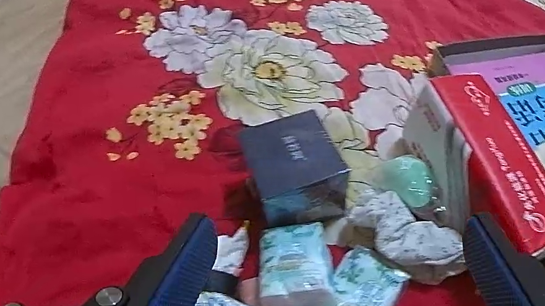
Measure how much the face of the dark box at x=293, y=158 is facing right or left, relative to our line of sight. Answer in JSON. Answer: {"direction": "left", "degrees": 1}
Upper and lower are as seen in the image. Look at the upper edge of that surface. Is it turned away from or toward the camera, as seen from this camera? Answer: away
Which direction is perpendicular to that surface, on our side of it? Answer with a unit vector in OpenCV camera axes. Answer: (-0.06, -0.61, -0.79)
